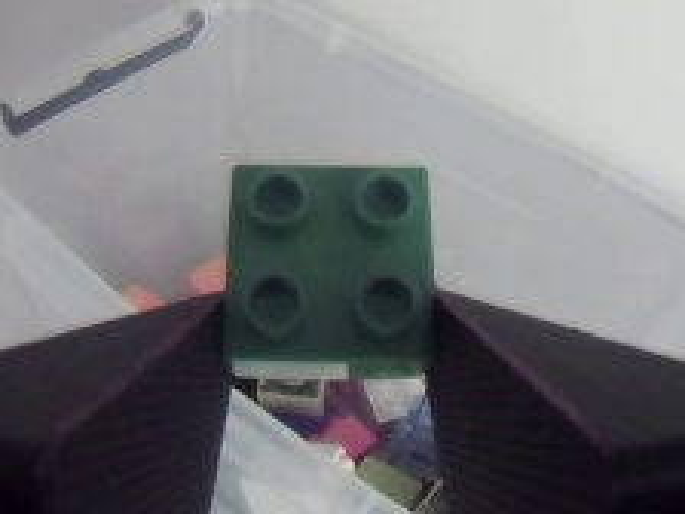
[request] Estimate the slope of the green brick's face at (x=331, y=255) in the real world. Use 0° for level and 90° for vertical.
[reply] 28 degrees
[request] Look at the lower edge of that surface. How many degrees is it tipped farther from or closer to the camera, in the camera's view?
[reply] 14 degrees closer
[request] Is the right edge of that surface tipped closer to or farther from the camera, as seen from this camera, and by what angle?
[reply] 1 degree farther
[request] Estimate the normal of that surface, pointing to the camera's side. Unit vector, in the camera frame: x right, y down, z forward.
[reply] (0.03, -0.24, -0.97)
